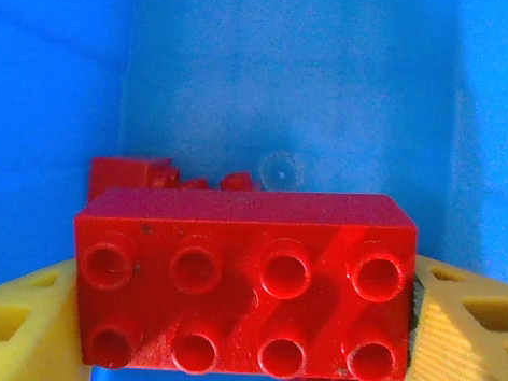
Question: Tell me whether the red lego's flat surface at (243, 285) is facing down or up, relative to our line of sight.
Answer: Down.

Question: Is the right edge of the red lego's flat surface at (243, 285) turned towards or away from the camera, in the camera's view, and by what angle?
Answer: Towards by 3°.

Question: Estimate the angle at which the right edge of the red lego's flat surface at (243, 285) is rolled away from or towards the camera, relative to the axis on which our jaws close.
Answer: Towards by 2°.

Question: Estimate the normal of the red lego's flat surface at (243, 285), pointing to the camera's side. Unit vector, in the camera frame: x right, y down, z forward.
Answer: (-0.02, 0.26, -0.97)

